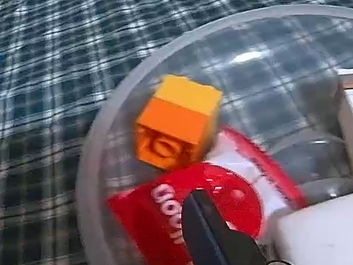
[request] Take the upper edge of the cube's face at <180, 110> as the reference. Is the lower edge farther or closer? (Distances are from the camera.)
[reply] closer
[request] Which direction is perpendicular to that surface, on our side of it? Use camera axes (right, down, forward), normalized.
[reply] x=0.06, y=-0.61, z=-0.79
